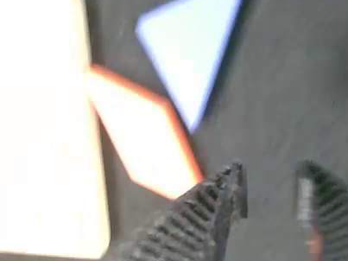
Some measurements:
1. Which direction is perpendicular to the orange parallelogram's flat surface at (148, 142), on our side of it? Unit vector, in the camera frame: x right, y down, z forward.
[-0.32, 0.37, -0.87]
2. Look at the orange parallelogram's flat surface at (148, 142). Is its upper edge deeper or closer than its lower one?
Closer
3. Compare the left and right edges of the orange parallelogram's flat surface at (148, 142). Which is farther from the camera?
Left
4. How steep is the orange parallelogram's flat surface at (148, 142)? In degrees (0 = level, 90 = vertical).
5 degrees
